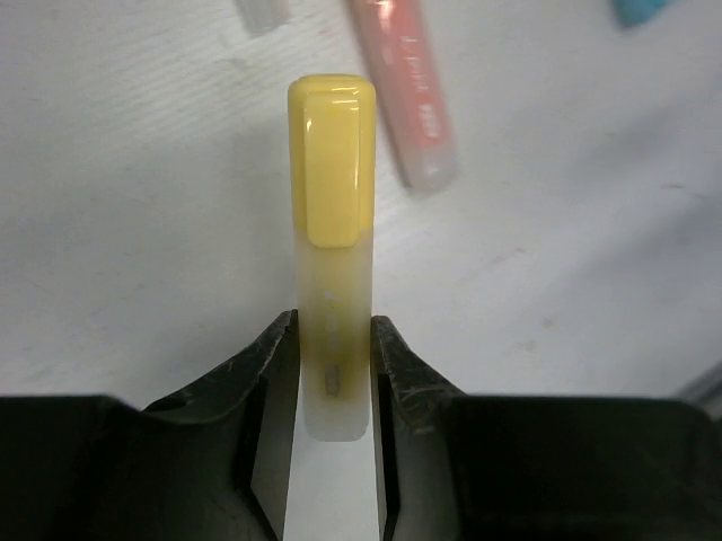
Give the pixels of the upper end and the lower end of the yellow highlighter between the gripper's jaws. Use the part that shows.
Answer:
(336,74) and (334,441)
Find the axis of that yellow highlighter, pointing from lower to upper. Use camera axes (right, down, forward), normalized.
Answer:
[0.03, -0.93, -0.37]
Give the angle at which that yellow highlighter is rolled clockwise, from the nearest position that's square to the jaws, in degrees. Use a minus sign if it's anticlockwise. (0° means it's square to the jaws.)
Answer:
1
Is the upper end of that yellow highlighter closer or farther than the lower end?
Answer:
Closer
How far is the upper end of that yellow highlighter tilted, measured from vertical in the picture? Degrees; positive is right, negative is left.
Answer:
0
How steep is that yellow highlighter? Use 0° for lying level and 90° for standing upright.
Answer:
7 degrees
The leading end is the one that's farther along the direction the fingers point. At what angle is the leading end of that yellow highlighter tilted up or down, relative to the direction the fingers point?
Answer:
Up by 62 degrees
